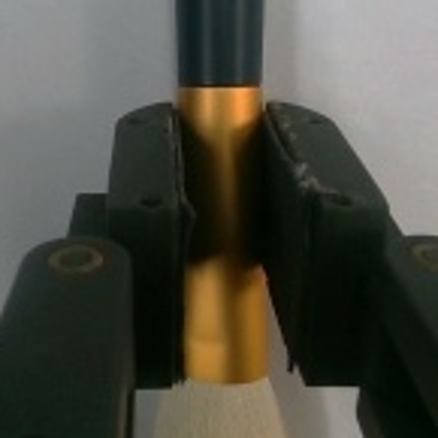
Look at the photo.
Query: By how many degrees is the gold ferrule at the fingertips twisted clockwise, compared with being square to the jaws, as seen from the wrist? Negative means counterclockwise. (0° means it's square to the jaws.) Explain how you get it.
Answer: Ends: upper (x=224, y=88); lower (x=223, y=382)
Axis, lower to upper (right, down, forward): [0.00, -0.99, -0.16]
Fingers: [-0.06, -0.36, 0.93]
Result: -1
